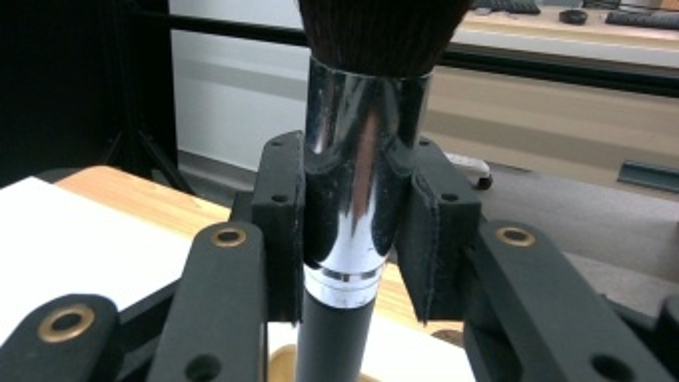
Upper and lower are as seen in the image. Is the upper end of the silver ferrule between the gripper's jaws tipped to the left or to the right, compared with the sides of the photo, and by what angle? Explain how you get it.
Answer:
Ends: upper <369, 64>; lower <341, 307>
Result: 7° right
